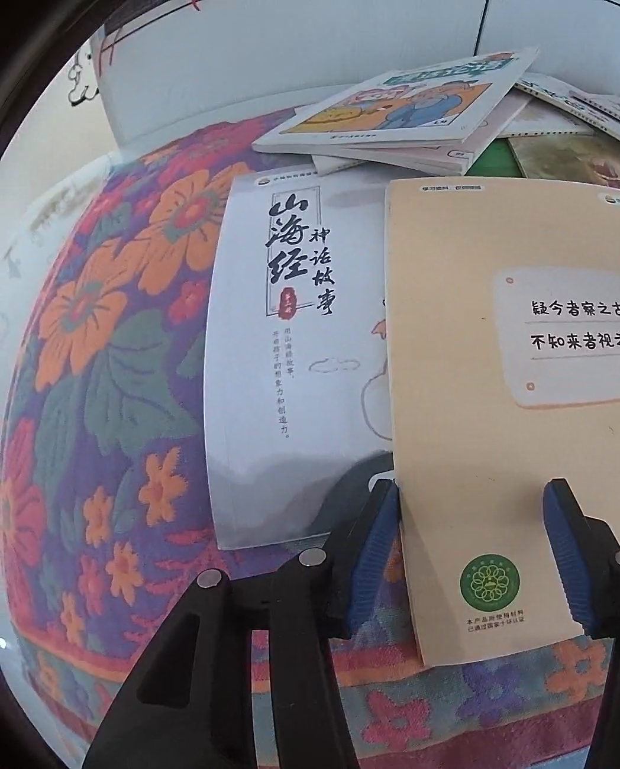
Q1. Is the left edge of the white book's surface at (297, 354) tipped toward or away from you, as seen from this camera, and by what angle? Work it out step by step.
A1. Normal (right, down, forward): [-0.22, -0.42, -0.88]
Result: 16 degrees away.

